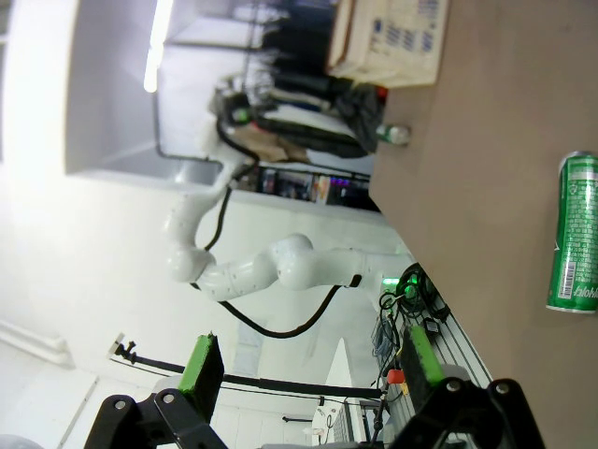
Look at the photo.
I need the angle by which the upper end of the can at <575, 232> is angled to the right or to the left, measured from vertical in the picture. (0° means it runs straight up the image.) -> 0°
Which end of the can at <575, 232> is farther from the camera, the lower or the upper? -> The upper end
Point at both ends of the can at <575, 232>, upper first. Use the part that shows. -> <571, 152> and <571, 312>
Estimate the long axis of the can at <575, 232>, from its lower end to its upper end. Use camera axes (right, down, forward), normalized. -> [0.13, -0.98, 0.14]
